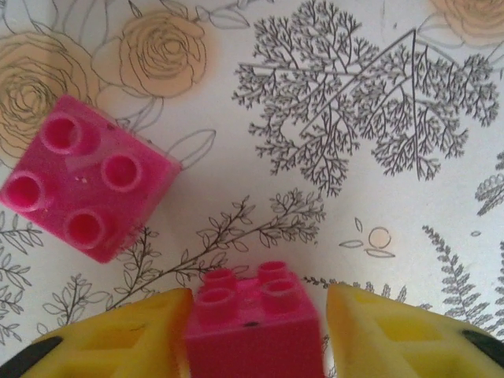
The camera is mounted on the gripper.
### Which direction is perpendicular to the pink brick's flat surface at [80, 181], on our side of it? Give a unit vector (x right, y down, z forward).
[0.05, 0.07, -1.00]

